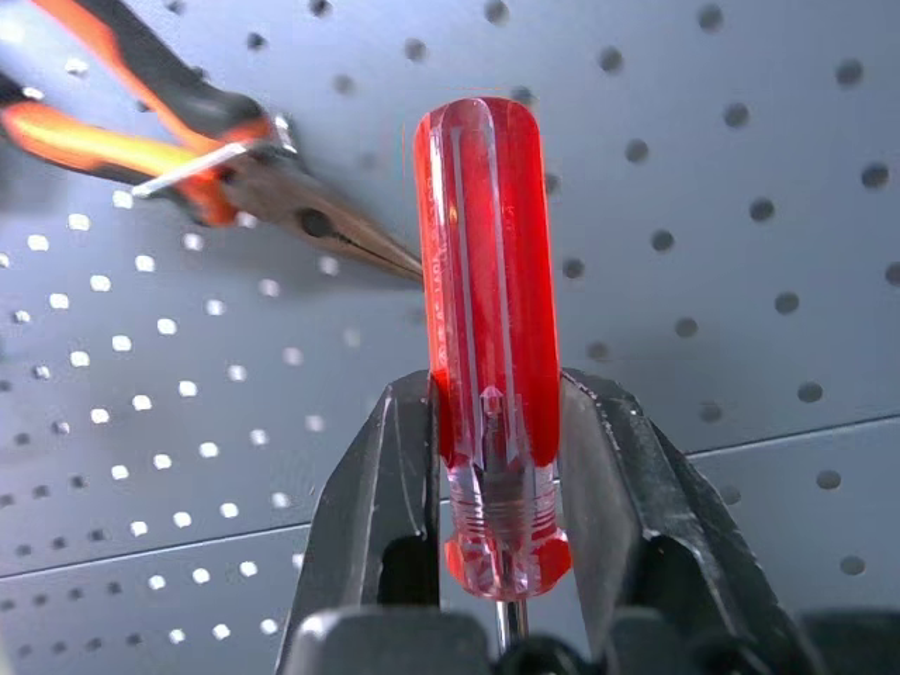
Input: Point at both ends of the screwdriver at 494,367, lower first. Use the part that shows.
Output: 514,649 and 474,98
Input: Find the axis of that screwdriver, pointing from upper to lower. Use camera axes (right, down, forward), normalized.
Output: x=0.08, y=0.99, z=0.09
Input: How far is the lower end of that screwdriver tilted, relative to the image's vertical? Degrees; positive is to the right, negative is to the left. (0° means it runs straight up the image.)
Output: 4
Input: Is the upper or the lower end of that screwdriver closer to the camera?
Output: Upper
